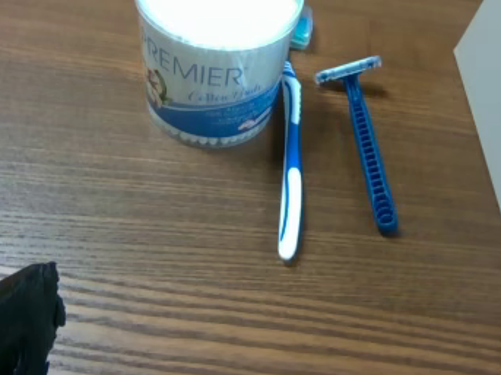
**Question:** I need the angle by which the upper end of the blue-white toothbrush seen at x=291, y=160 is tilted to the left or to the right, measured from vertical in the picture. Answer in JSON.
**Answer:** {"direction": "right", "degrees": 1}

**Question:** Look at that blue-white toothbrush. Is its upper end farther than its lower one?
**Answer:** Yes.

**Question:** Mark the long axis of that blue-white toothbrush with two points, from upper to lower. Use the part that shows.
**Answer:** x=292, y=62 and x=291, y=261

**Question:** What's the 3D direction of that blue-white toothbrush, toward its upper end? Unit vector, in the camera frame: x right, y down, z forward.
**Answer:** (0.06, -0.87, 0.50)

